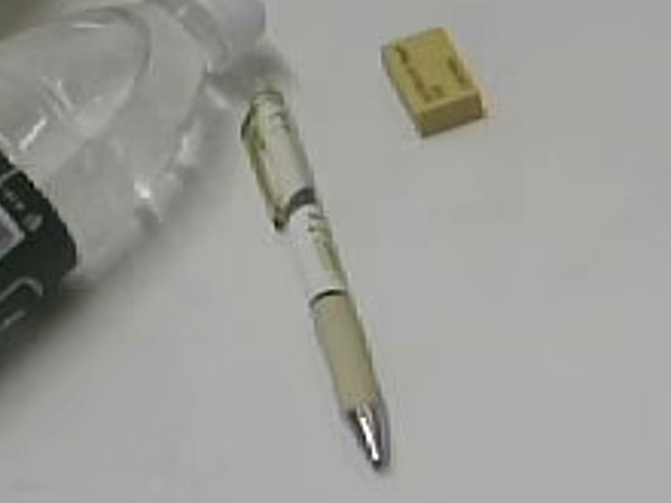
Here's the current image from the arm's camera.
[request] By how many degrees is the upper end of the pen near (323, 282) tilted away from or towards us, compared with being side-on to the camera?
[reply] 40 degrees away
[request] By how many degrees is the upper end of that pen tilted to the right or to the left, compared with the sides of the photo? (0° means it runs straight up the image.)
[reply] 19 degrees left
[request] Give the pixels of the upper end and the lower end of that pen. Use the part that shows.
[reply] (258, 91) and (385, 467)
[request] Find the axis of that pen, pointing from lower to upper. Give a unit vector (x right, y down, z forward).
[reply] x=-0.24, y=-0.72, z=0.65
